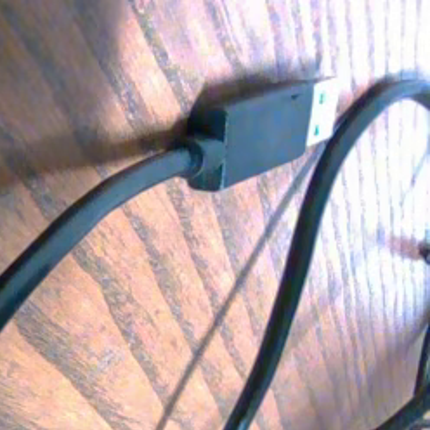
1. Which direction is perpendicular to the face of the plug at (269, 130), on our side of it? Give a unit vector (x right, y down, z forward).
x=0.86, y=0.25, z=-0.44
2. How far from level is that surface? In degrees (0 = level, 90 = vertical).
6 deg
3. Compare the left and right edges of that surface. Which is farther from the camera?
Right
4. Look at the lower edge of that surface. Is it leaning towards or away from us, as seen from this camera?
Away
